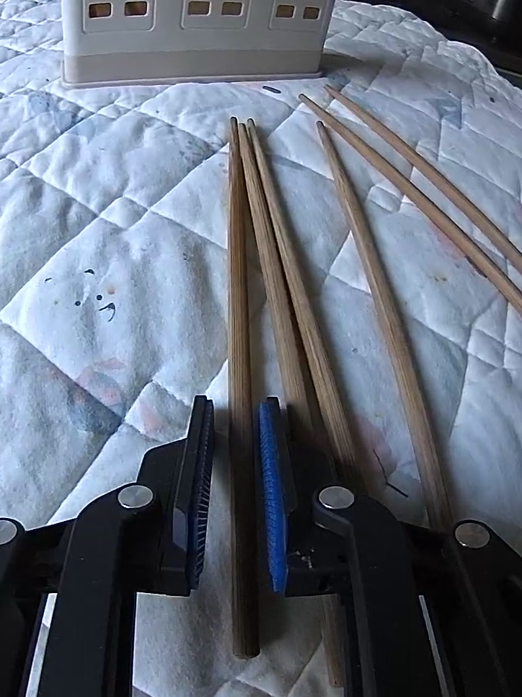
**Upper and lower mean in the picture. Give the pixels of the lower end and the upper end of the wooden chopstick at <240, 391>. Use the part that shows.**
<246, 658> and <234, 119>

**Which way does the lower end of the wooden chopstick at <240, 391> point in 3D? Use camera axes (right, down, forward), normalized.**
x=0.05, y=0.84, z=-0.54

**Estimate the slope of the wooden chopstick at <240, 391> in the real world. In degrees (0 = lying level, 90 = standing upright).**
0 deg.

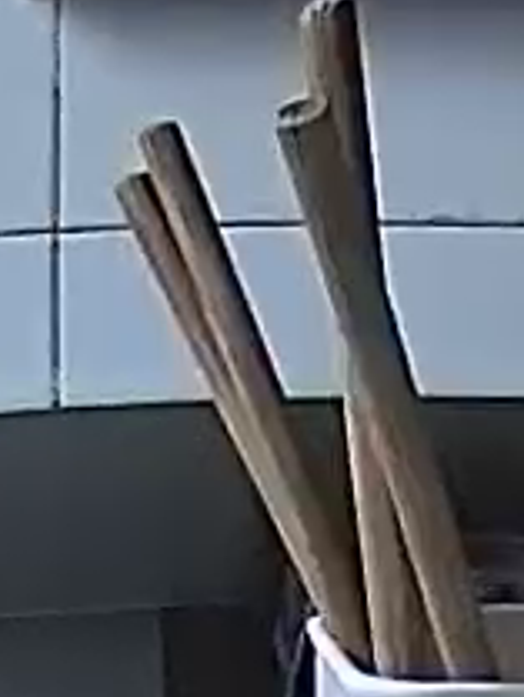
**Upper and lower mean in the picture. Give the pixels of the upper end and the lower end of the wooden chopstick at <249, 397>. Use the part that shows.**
<134, 132> and <363, 665>

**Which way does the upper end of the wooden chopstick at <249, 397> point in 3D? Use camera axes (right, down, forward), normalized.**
x=-0.38, y=-0.91, z=0.19

